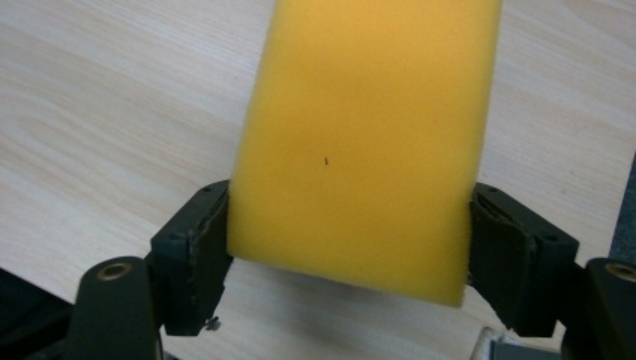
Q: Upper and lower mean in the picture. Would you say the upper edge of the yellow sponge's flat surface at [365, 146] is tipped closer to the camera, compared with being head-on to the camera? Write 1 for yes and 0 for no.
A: 0
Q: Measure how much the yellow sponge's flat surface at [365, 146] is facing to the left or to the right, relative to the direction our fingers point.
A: 3 deg to the left
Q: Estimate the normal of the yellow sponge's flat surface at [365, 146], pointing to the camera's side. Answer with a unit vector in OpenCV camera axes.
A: [-0.04, -0.10, -0.99]
